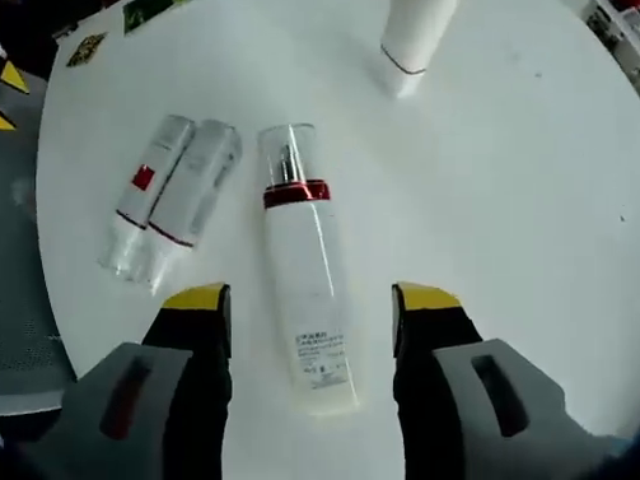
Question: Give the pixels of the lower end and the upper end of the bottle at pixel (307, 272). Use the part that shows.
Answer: (326, 414) and (291, 125)

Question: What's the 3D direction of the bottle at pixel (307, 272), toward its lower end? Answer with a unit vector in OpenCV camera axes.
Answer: (0.13, 0.98, -0.12)

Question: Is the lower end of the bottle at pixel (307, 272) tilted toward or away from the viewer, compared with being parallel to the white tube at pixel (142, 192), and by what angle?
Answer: 2 deg toward.

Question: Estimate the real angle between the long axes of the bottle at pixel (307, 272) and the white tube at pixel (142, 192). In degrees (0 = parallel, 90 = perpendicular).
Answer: 27 deg.

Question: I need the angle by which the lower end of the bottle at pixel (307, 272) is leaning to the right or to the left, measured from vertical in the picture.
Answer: 7 deg right.

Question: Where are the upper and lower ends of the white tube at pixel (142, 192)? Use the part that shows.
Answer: (182, 115) and (112, 273)

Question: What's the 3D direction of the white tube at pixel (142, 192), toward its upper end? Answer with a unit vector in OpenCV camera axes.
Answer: (0.33, -0.94, 0.09)

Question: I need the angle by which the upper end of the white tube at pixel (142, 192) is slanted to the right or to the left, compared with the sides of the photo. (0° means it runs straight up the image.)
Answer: 24 deg right.

